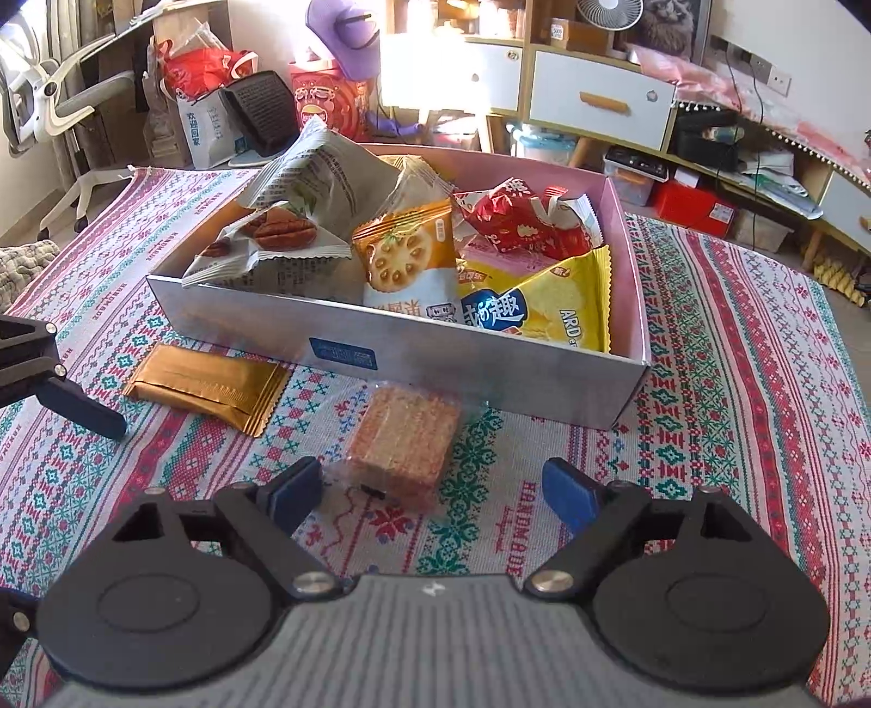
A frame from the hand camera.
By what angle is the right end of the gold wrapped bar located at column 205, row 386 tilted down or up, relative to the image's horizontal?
13° down

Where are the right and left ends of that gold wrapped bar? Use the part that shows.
column 284, row 404 and column 127, row 366

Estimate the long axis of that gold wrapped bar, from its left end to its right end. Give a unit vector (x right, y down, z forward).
(0.99, 0.16, -0.07)

